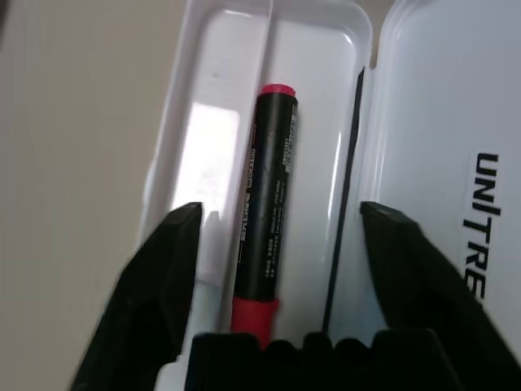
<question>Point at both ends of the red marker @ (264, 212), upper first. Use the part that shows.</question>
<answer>(280, 84) and (247, 345)</answer>
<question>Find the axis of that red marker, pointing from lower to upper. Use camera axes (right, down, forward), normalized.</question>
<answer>x=0.12, y=-0.99, z=0.07</answer>
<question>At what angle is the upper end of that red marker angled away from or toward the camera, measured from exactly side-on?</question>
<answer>away from the camera by 2 deg</answer>
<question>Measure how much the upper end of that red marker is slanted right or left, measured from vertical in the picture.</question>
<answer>right by 7 deg</answer>
